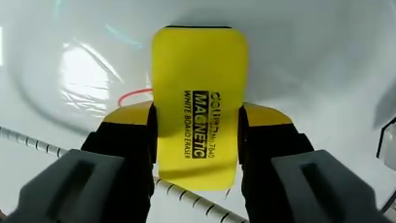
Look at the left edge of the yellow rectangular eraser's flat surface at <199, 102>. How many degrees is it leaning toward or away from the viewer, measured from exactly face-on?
0°.
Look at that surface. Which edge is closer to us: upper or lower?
The upper edge.
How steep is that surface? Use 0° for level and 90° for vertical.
3°.
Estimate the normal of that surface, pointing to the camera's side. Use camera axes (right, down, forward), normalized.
[0.00, 0.41, -0.91]
